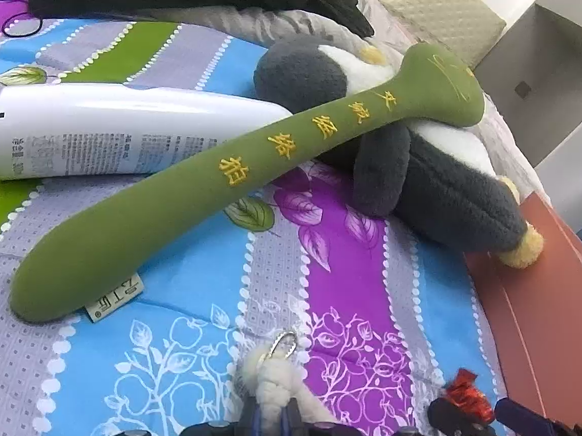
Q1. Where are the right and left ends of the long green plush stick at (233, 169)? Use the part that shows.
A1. (474, 74) and (13, 310)

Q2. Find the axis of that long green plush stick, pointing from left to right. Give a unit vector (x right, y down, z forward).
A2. x=0.69, y=-0.45, z=0.57

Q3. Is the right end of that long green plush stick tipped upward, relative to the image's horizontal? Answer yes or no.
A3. yes

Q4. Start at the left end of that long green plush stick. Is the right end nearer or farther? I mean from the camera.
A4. farther

